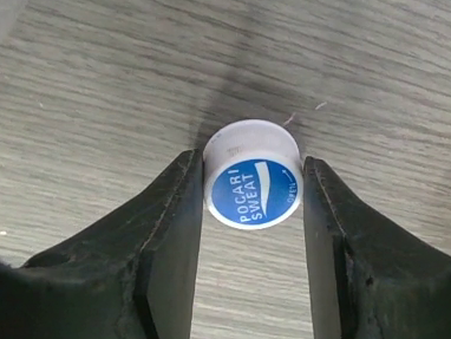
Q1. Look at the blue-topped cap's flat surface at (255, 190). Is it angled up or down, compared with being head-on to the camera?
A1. down

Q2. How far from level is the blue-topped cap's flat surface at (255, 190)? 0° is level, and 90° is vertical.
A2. 6°

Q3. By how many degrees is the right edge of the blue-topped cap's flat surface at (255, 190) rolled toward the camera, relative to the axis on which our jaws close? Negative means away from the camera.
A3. -7

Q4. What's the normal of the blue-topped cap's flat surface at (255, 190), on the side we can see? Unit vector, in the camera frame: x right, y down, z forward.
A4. [0.05, 0.53, -0.85]

